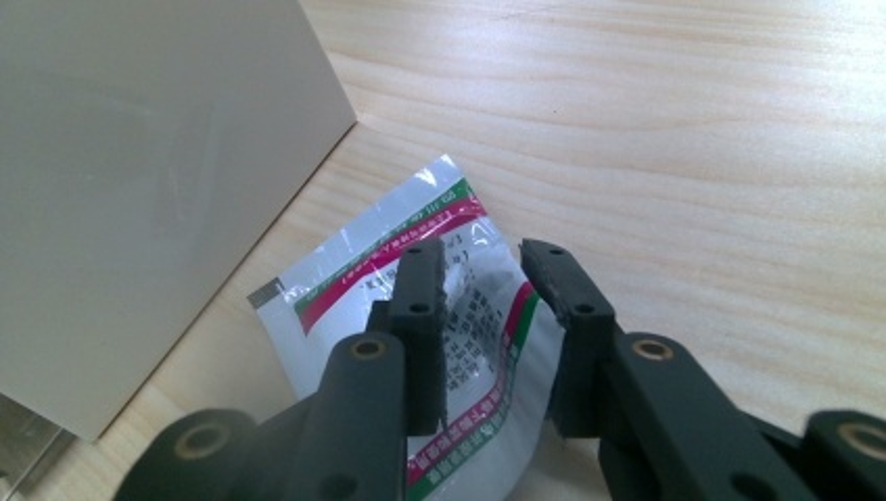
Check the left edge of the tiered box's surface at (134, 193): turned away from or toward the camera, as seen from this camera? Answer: toward the camera
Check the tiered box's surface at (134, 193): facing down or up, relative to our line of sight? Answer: down
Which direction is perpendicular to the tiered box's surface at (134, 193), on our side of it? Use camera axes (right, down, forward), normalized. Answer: x=0.84, y=0.34, z=-0.43
